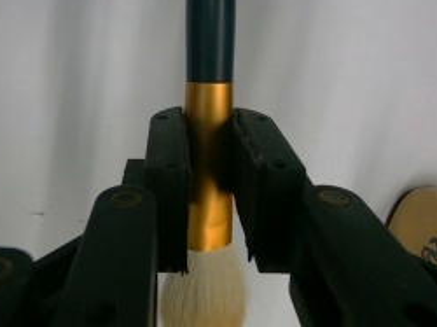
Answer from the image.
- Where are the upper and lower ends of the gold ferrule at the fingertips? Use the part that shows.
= (208,82) and (213,251)
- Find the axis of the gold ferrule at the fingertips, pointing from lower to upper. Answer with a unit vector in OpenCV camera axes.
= (-0.02, -0.97, -0.23)
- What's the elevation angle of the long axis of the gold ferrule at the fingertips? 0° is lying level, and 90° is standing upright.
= 6 degrees.
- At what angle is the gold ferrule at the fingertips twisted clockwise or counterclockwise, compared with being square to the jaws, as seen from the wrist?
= 3 degrees counterclockwise.
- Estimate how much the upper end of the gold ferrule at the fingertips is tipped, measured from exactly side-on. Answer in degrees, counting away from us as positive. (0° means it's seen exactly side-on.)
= -14
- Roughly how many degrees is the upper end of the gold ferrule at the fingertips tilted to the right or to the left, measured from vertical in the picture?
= 2 degrees to the left.
